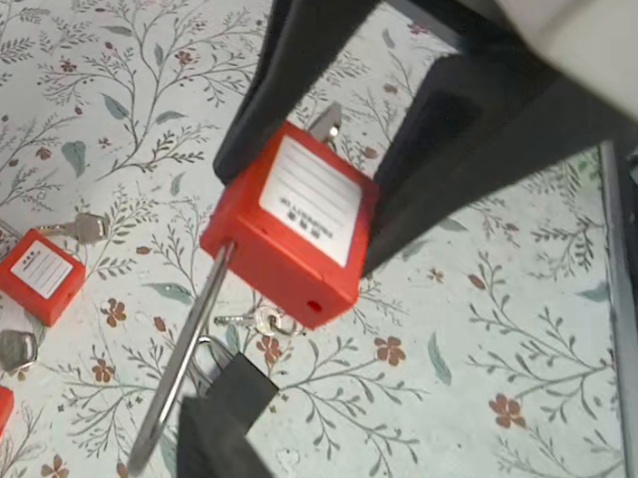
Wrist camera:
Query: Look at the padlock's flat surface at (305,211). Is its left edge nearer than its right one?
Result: Yes.
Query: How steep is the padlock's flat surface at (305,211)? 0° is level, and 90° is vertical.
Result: 17 degrees.
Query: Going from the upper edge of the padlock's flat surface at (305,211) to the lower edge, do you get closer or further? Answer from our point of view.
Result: Closer.
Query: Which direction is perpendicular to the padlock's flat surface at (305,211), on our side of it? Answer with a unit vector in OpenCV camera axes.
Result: (0.58, -0.46, -0.67)
